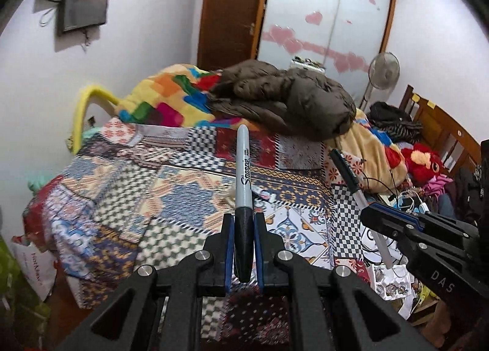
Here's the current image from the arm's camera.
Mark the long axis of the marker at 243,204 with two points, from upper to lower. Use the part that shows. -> 242,124 and 245,282
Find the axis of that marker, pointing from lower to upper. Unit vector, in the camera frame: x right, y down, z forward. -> [-0.02, -0.79, 0.62]
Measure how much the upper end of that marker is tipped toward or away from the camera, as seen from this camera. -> 36° away
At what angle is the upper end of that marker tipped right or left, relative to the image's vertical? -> 1° left
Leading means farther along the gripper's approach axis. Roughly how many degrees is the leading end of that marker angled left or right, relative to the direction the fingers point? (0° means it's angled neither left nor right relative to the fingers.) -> 1° left
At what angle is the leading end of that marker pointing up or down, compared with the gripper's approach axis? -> 35° up
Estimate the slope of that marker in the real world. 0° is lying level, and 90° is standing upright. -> 8°
